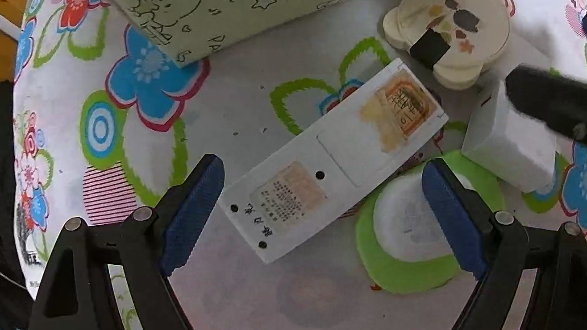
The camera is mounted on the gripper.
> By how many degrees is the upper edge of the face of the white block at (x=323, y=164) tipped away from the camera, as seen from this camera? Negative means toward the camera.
-1
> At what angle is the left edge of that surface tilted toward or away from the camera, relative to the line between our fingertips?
away by 1°
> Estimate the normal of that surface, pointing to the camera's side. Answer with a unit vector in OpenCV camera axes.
x=-0.10, y=0.02, z=-1.00
